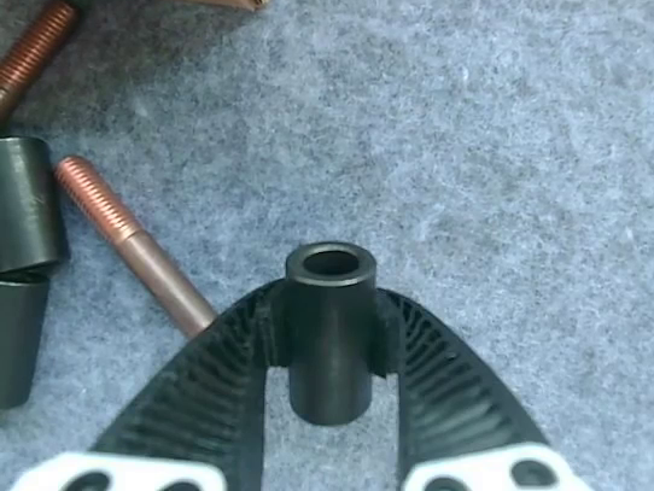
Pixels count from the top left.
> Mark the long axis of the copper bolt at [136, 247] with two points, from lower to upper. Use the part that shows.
[203, 329] and [64, 159]
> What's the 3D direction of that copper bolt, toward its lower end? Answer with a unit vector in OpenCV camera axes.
x=0.65, y=0.76, z=-0.09
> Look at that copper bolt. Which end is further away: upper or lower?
upper
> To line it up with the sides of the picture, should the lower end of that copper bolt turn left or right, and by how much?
turn it left by 39°
